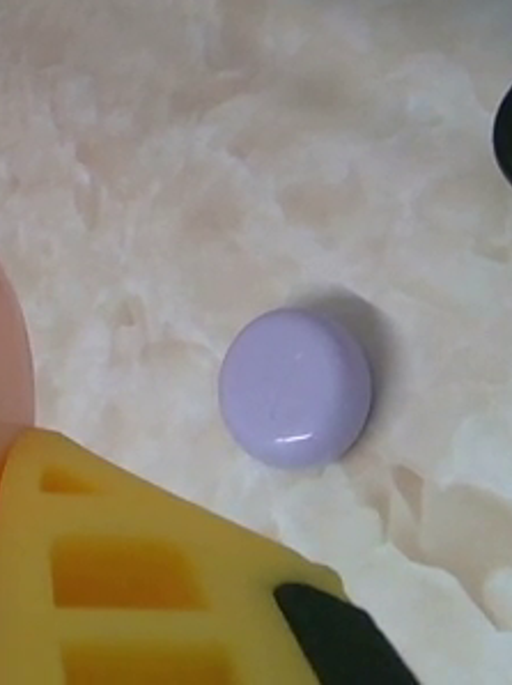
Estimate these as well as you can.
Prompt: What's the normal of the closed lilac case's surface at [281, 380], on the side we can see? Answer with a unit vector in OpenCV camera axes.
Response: (-0.59, -0.26, -0.77)

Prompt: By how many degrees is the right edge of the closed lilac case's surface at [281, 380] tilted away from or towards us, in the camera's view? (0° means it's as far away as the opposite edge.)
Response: towards us by 36 degrees

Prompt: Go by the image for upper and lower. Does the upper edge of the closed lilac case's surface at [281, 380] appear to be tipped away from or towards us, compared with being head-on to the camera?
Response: away from us

